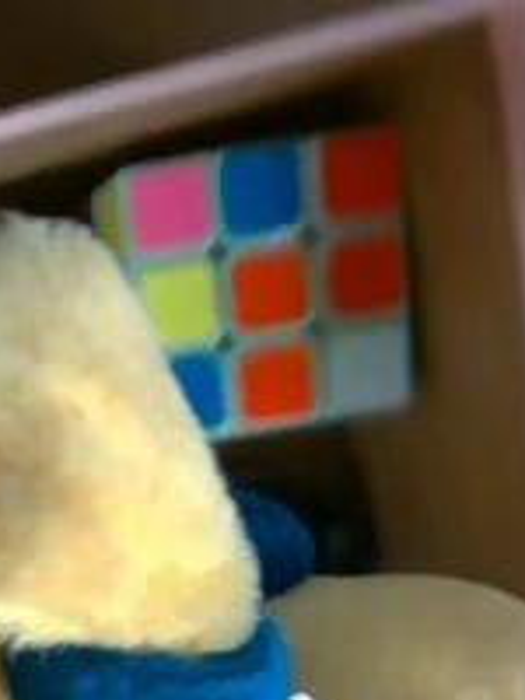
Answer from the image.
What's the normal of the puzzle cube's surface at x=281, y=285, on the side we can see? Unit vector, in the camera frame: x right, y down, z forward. (0.31, -0.02, -0.95)
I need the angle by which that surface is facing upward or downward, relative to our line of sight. up by 4 degrees
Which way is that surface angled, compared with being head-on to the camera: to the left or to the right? right
